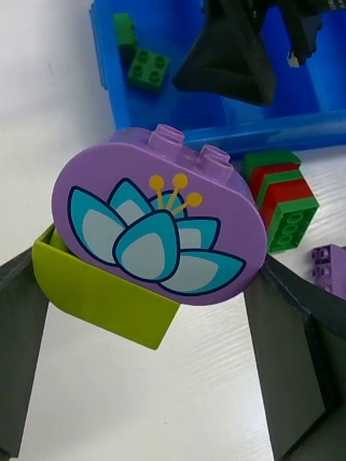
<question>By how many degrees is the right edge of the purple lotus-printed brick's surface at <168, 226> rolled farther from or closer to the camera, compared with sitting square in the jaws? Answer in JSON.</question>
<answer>{"direction": "closer", "degrees": 5}</answer>
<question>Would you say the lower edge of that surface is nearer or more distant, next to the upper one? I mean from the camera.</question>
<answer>more distant</answer>
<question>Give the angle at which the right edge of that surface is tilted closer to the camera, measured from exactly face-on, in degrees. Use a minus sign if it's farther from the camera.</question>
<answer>5</answer>
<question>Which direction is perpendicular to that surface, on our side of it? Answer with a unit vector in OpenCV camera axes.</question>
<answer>[-0.07, 0.39, -0.92]</answer>
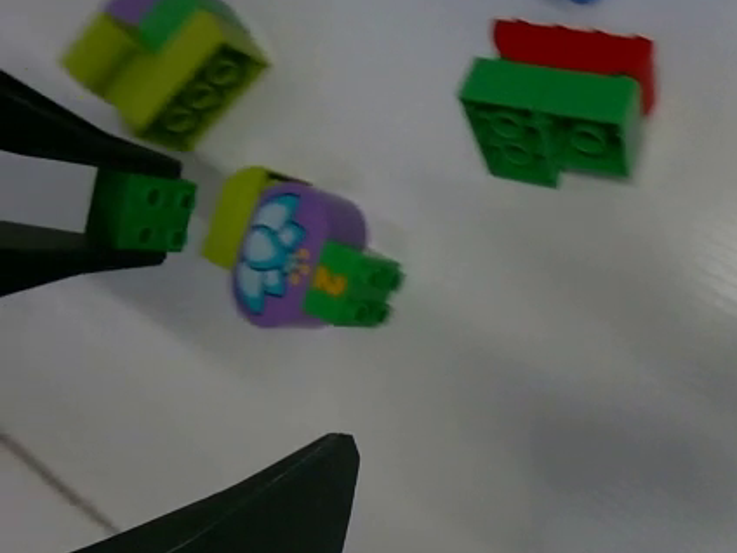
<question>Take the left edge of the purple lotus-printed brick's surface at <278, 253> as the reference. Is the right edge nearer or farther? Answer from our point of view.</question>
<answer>nearer</answer>
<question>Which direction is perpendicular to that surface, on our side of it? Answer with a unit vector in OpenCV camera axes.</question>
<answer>[-0.54, -0.08, -0.84]</answer>
